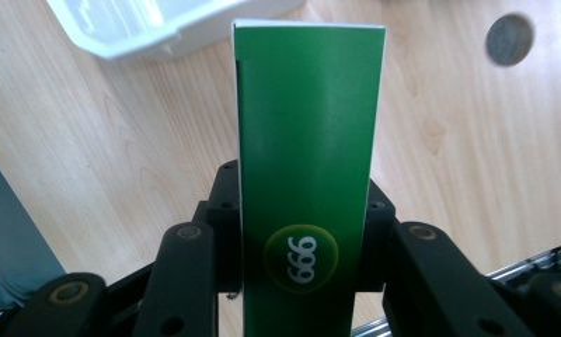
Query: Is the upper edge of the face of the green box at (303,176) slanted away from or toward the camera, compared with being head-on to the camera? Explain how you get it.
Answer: Normal (right, down, forward): (0.06, 0.29, -0.96)
Result: Toward.
